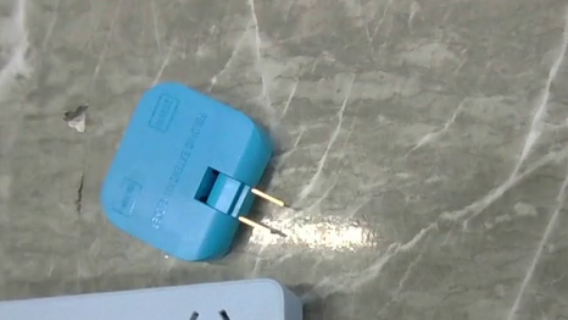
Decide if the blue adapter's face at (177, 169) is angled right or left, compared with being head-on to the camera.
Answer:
Left
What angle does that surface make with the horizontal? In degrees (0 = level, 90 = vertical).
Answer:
1 degree
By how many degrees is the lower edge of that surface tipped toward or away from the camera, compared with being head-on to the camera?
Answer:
12 degrees toward
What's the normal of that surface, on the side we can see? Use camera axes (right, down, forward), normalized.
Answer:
(-0.32, -0.22, -0.92)
